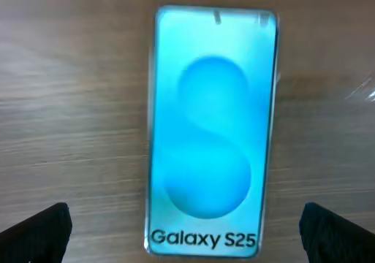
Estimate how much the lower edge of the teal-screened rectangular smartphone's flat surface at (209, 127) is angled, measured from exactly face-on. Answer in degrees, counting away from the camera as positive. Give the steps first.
Normal (right, down, forward): [0.03, 0.08, -1.00]
Result: 4
